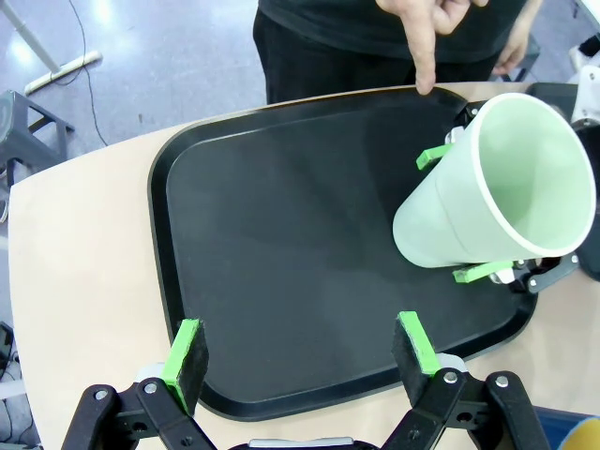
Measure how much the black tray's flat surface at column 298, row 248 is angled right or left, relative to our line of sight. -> 2 degrees right.
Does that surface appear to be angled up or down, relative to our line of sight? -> Up.
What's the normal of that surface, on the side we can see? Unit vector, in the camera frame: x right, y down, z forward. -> [0.04, -0.24, -0.97]
